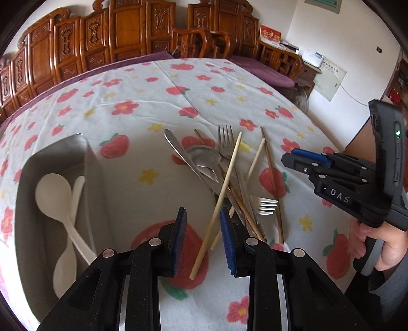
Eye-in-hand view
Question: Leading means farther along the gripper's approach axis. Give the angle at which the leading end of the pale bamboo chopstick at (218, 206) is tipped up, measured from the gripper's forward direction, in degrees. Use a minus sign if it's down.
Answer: 48

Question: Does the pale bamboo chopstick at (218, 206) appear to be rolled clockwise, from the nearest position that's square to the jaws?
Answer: Yes

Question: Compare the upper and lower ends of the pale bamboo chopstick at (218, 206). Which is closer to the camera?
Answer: The lower end

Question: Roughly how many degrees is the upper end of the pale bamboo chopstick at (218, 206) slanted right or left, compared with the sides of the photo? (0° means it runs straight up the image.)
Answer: 19° right

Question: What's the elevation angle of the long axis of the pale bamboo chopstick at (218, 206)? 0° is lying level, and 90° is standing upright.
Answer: 9°

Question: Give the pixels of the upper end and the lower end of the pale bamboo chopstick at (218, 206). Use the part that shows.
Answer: (241, 132) and (191, 279)

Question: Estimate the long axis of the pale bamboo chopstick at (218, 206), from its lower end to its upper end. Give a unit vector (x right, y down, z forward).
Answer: (0.34, -0.81, 0.47)

